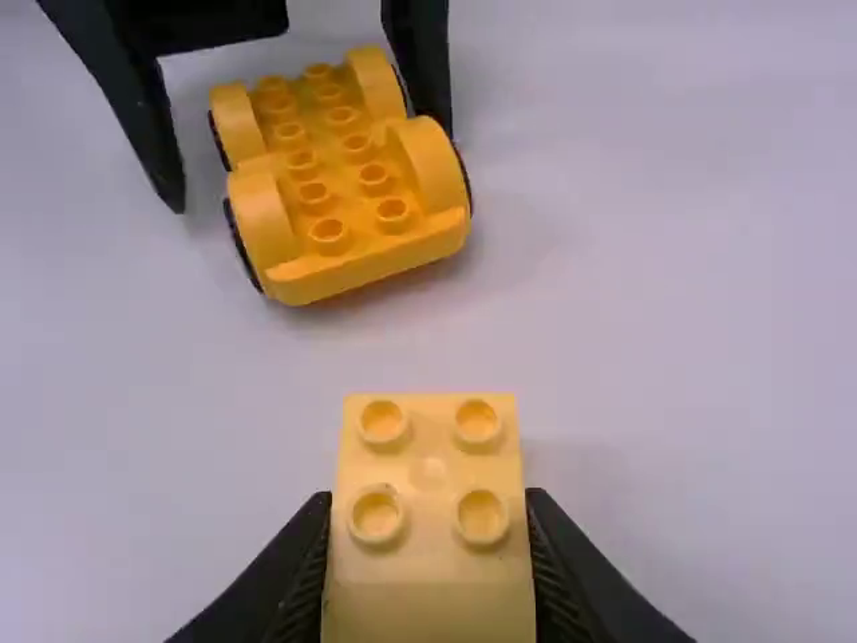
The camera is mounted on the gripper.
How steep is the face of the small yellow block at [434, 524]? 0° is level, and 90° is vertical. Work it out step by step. Normal (right, down, forward): x=-0.03, y=-0.64, z=-0.77
Up: x=-0.11, y=-0.62, z=-0.78
Result: 5°
